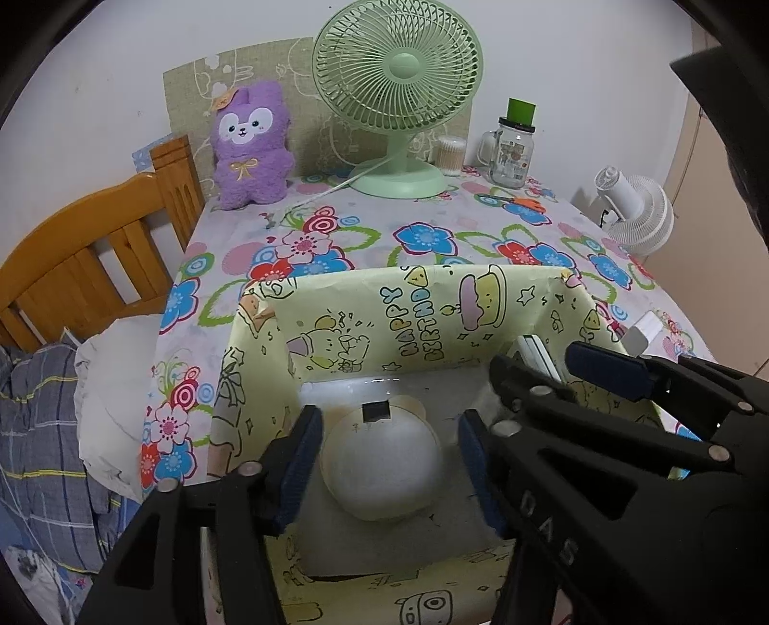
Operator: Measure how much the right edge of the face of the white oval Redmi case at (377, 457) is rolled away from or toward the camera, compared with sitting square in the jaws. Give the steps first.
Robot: Normal (right, down, forward): [-0.02, -0.68, -0.73]
Line between the fingertips: [1.00, 0.01, 0.00]
Result: Toward by 1°.
